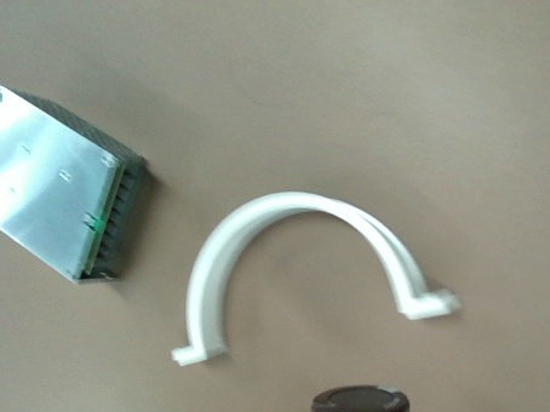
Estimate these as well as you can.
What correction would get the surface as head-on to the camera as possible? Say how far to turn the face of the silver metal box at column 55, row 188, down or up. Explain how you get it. Normal (right, down, forward): [-0.52, -0.07, -0.85]
Result: Turn it 6 degrees down
